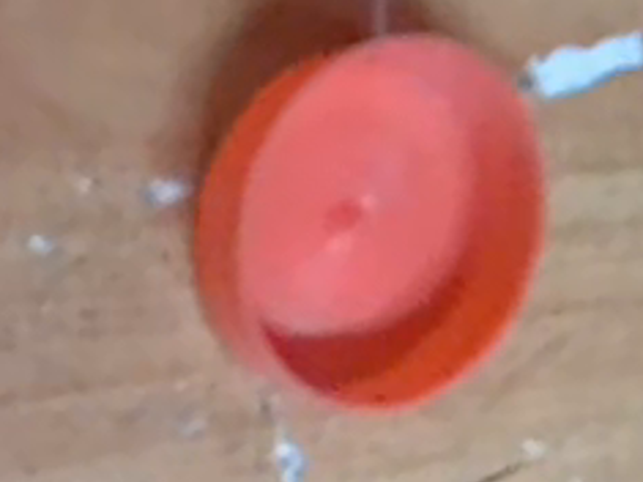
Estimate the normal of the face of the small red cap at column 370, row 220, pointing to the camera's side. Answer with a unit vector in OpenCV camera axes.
(0.51, 0.19, -0.84)
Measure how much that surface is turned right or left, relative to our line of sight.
Right by 32 deg.
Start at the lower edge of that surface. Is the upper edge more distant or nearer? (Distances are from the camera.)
Nearer.
